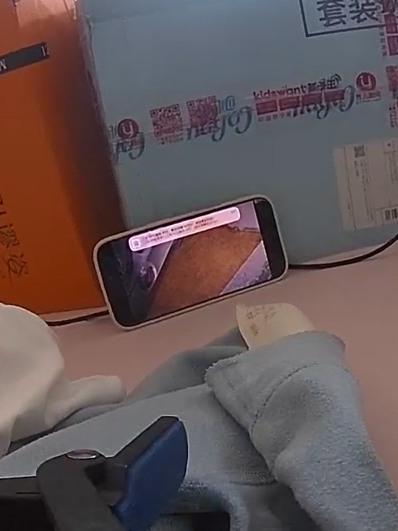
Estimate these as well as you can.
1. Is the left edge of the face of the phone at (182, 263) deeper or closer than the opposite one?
closer
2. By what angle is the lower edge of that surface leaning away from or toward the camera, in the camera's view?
5° away from the camera
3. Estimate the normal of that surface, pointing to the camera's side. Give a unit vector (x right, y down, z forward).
x=0.22, y=0.08, z=-0.97
